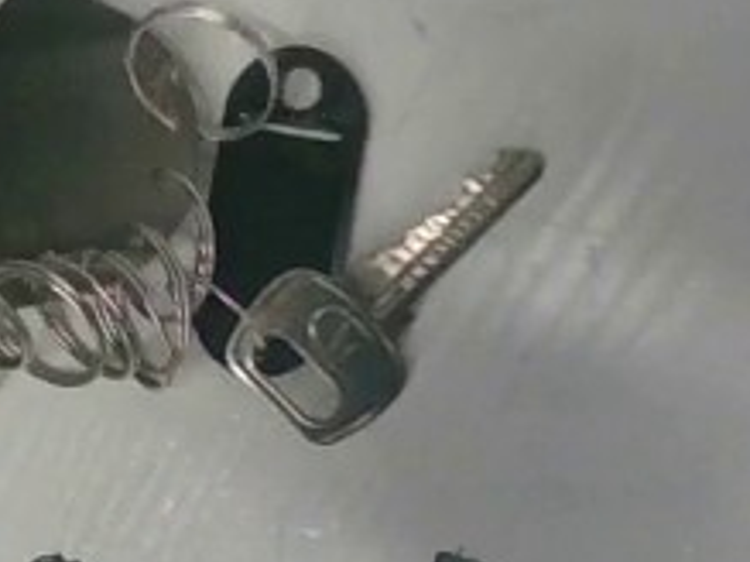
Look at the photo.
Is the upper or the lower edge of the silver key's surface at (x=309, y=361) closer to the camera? Upper.
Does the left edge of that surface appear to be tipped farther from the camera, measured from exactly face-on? Yep.
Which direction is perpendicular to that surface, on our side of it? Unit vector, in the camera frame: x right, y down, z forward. x=-0.31, y=0.14, z=-0.94
